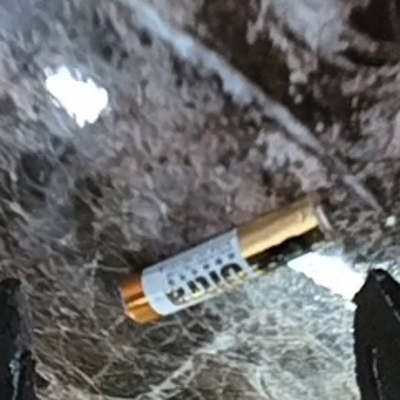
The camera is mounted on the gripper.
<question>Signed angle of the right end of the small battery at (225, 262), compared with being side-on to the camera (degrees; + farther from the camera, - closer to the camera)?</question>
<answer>-24</answer>
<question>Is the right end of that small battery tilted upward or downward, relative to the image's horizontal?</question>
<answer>upward</answer>
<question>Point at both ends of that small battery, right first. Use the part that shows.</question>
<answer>(324, 213) and (124, 306)</answer>
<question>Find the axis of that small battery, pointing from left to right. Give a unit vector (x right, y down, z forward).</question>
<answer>[0.81, -0.43, -0.39]</answer>
